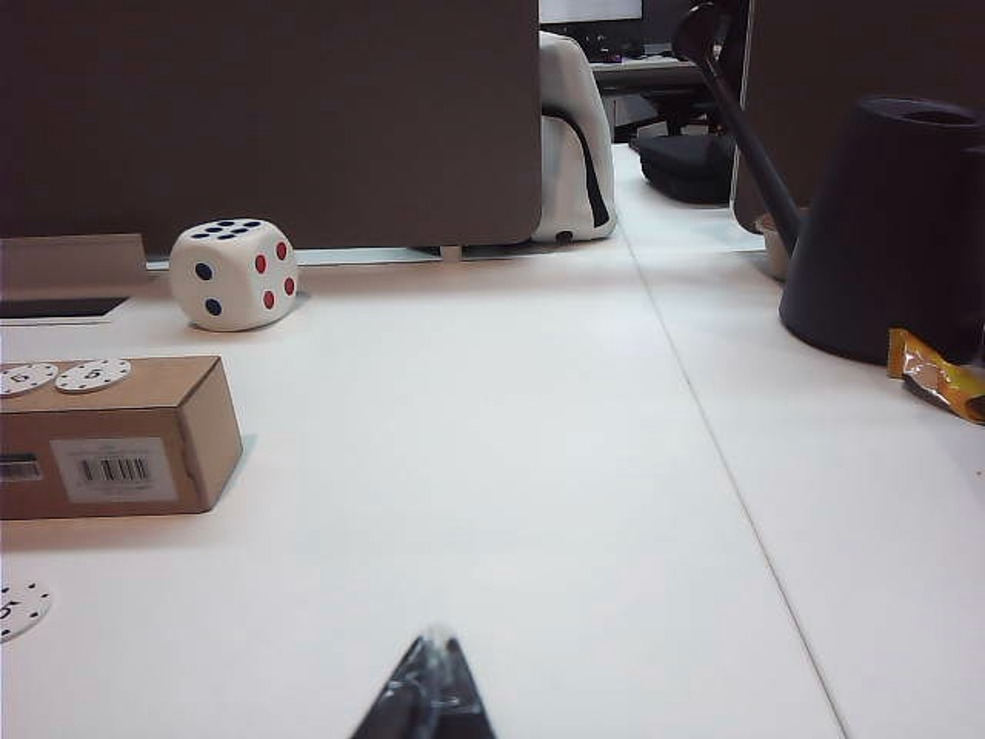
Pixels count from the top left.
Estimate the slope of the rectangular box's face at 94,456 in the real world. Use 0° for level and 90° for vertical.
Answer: 87 deg
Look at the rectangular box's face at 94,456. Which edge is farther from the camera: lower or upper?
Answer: lower
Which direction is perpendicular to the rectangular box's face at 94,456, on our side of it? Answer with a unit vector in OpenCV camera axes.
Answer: [0.00, 0.40, -0.92]
